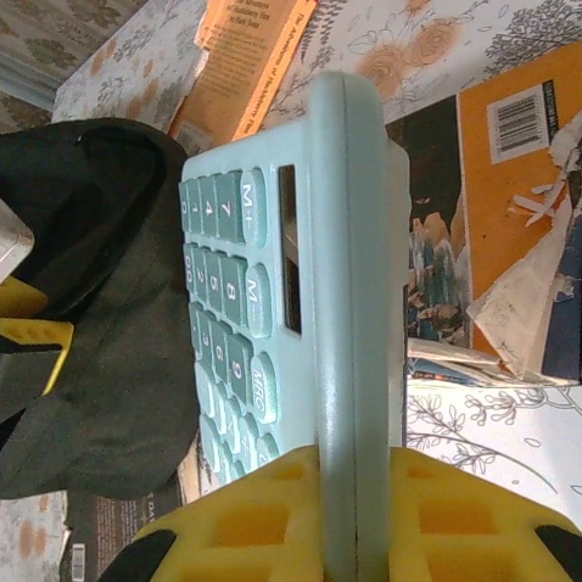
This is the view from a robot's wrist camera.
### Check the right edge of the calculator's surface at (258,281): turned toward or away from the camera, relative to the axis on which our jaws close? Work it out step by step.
Normal (right, down, forward): x=-0.92, y=0.11, z=-0.38
Line between the fingertips: x=0.99, y=-0.02, z=-0.12
Result: Toward

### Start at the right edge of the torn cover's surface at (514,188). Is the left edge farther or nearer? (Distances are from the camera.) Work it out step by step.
Normal (right, down, forward): x=-0.73, y=-0.23, z=-0.65
Result: Farther

